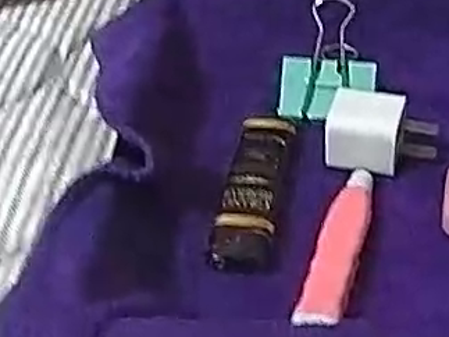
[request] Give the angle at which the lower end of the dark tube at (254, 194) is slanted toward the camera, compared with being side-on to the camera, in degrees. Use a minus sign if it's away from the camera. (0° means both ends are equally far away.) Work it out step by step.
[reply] Ends: lower (236, 274); upper (273, 114)
Axis, upper to lower (right, down, forward): x=-0.19, y=0.70, z=-0.69
Result: 43
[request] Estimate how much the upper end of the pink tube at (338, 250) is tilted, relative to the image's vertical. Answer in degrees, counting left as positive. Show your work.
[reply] Ends: upper (363, 171); lower (313, 330)
Result: -18
